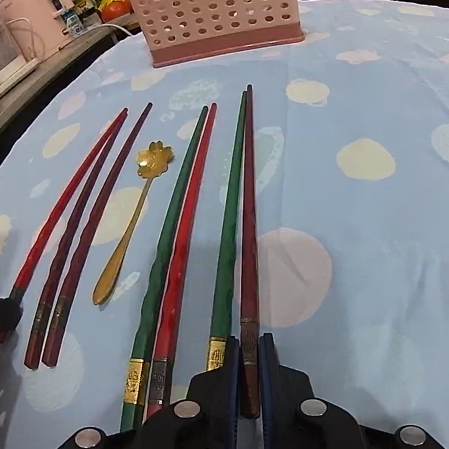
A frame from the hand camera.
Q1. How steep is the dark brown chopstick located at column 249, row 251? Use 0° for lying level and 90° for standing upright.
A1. 1 deg

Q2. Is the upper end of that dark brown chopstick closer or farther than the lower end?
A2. Farther

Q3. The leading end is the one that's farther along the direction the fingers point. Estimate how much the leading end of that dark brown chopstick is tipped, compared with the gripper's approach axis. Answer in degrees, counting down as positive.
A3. -43

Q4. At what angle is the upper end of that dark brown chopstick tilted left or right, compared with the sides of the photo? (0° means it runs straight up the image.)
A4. 0 deg

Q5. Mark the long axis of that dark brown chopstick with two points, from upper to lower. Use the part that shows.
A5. column 248, row 85 and column 249, row 418

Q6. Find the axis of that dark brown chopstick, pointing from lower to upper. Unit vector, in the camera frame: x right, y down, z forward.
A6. [0.04, -0.77, 0.64]

